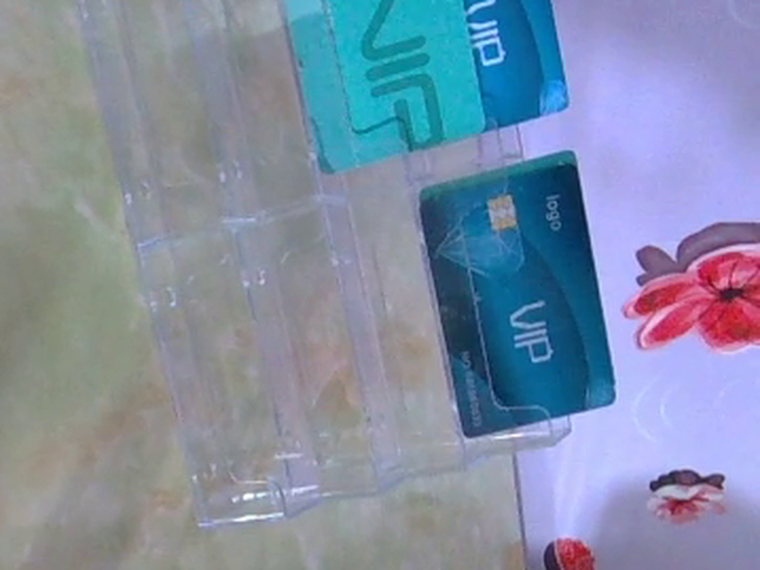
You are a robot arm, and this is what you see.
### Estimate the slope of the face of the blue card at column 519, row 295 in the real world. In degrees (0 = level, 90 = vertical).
55 degrees.

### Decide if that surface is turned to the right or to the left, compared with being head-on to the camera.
To the right.

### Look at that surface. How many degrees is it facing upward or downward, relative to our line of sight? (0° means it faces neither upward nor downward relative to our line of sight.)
4 degrees upward.

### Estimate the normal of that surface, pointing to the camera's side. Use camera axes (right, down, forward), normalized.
[0.24, -0.08, -0.97]

